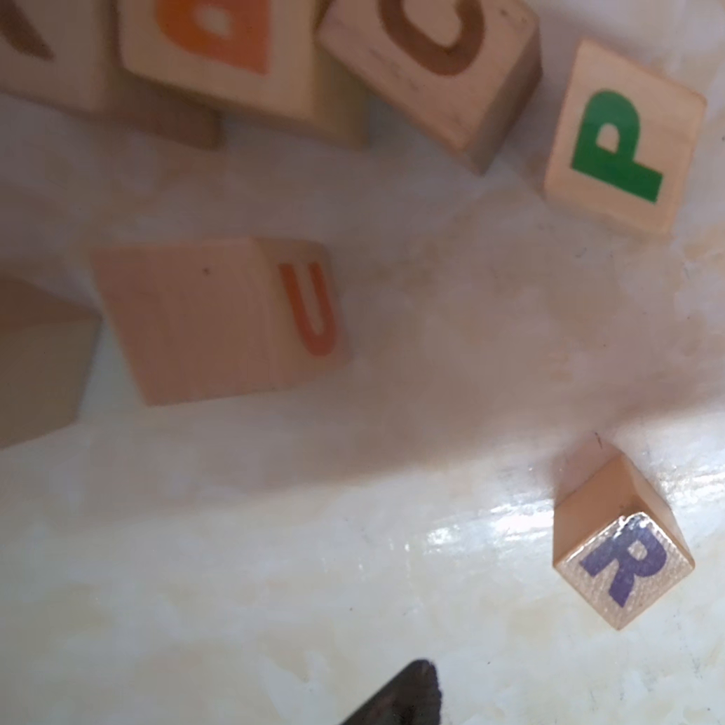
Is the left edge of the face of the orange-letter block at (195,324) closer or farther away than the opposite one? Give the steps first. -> Normal (right, down, forward): x=-0.32, y=0.20, z=-0.92
Result: Farther away.
